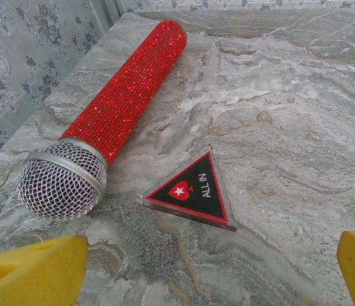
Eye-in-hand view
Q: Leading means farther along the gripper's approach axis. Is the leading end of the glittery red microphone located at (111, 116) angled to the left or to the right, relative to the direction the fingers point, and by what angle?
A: to the right by 13 degrees
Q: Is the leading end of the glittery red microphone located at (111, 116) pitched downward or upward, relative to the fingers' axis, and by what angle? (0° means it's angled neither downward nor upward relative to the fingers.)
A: upward by 23 degrees
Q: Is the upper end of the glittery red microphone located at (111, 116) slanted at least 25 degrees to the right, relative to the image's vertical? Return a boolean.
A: true
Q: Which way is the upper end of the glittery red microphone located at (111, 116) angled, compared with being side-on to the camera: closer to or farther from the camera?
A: farther from the camera
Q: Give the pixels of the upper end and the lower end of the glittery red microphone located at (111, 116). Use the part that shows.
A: (178, 24) and (40, 215)
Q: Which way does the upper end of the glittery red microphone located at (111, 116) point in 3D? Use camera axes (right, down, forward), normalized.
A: (0.29, -0.73, 0.61)
